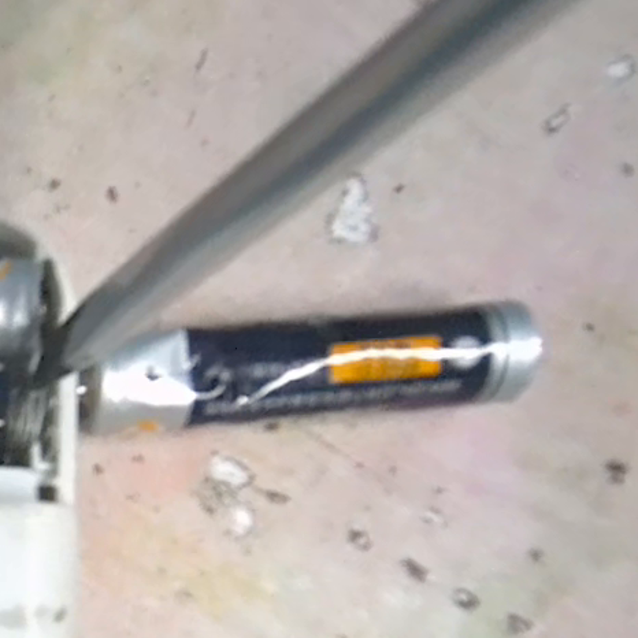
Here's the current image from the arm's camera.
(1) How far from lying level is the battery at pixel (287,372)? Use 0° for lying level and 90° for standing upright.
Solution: 3°
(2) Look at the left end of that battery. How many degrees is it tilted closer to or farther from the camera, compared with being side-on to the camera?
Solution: closer to the camera by 29°
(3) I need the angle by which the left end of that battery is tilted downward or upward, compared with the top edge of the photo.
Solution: downward by 6°
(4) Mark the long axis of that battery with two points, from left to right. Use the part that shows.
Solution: (82,394) and (542,345)
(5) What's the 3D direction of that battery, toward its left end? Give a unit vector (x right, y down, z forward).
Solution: (-0.87, 0.05, -0.49)
